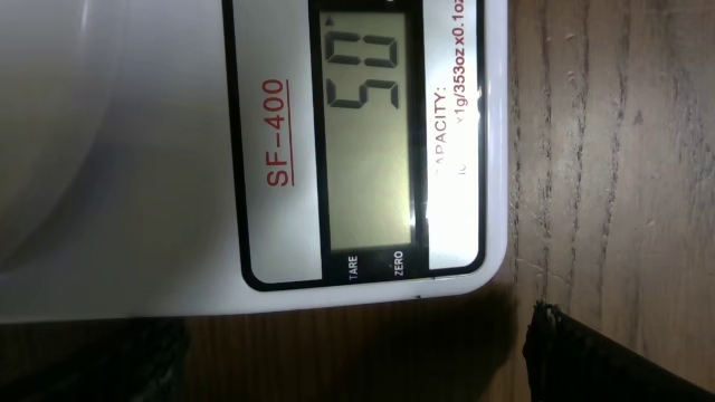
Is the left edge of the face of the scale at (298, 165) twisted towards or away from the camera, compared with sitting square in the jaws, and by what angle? towards by 7°
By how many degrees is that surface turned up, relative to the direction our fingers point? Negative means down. 21
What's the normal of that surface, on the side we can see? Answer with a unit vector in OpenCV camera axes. [0.11, 0.08, -0.99]
